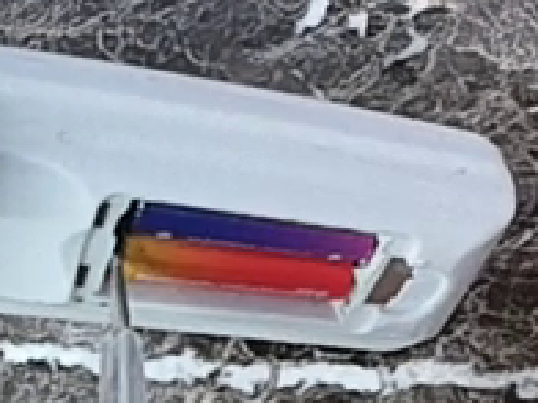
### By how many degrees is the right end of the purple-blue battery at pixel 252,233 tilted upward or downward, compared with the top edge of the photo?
8° downward

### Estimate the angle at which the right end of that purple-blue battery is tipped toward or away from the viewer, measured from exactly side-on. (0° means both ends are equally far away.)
19° away from the viewer

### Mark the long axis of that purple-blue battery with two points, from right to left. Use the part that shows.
377,250 and 128,216

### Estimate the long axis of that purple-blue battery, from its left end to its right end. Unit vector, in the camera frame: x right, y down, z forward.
x=0.93, y=0.14, z=0.34

